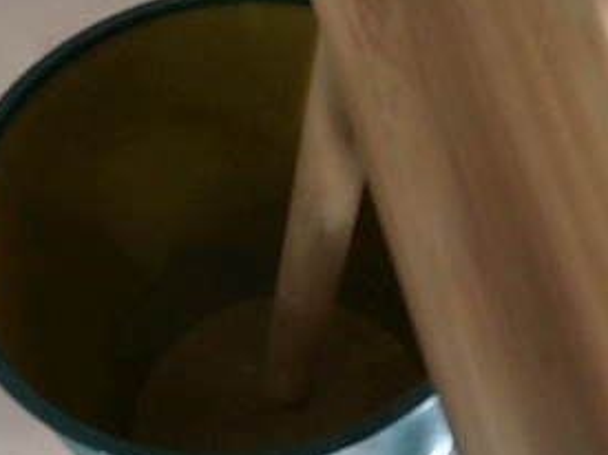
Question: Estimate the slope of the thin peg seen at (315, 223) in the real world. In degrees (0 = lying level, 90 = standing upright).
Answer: 6°.

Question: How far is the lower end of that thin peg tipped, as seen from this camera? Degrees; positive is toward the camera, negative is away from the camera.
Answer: -62

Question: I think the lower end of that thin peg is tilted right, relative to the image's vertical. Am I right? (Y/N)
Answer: N

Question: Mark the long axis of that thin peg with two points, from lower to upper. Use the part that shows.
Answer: (287, 402) and (345, 35)

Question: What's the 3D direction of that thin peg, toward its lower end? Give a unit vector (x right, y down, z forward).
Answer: (-0.07, 0.52, 0.85)

